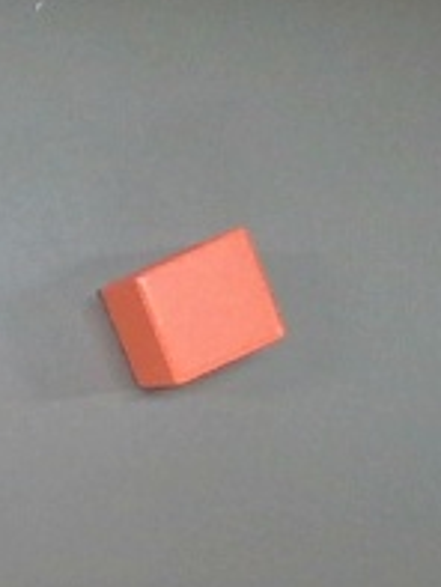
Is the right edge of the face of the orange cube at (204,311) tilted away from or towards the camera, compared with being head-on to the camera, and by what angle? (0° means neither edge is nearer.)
Away from the camera by 21 degrees
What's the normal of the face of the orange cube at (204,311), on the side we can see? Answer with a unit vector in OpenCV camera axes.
(0.37, -0.09, -0.92)
